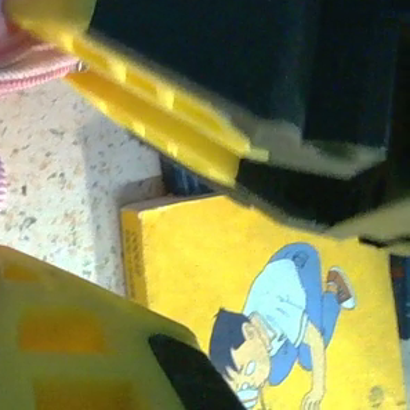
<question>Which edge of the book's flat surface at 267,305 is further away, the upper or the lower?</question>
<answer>the lower edge</answer>
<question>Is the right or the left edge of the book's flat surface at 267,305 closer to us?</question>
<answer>the left edge</answer>
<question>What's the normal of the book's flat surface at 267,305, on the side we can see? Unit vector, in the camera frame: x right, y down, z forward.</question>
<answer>x=0.71, y=0.10, z=-0.70</answer>
